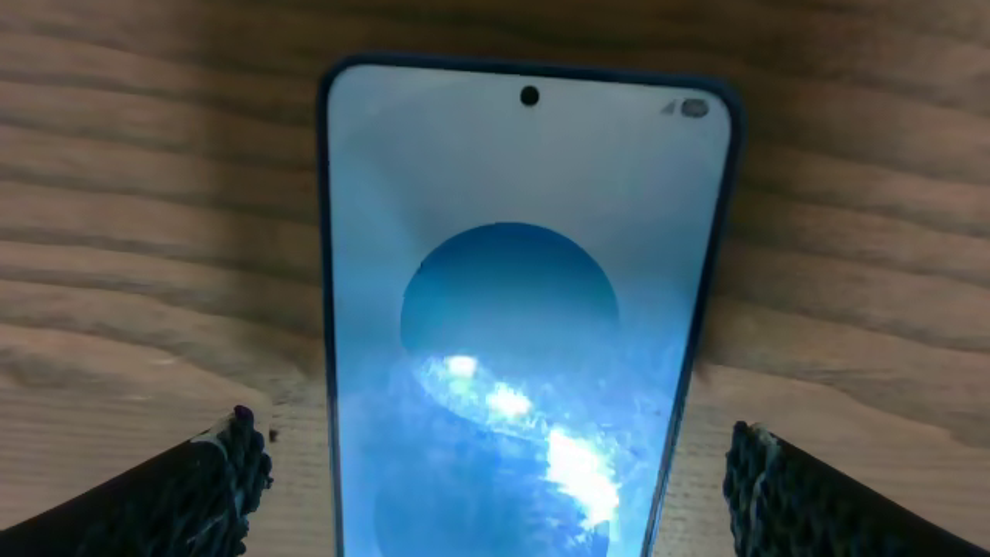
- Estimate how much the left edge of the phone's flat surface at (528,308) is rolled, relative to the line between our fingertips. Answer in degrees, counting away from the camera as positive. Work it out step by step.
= Normal (right, down, forward): [-0.03, 0.32, -0.95]
Line between the fingertips: [1.00, 0.01, -0.01]
Result: 1
